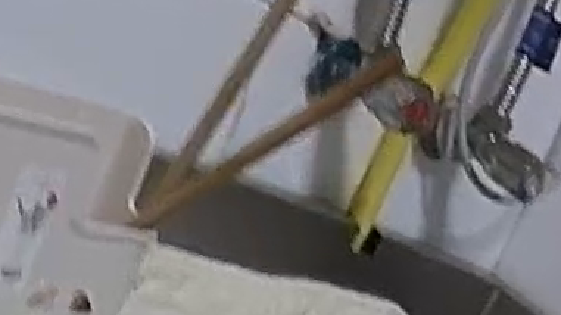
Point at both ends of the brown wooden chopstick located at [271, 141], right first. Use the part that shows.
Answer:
[405, 60] and [136, 226]
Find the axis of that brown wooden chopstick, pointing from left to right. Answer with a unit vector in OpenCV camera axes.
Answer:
x=0.84, y=-0.53, z=-0.09
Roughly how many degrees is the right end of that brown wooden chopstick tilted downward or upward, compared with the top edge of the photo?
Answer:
upward by 32°
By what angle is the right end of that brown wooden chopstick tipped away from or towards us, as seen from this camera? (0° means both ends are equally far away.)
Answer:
towards us by 5°
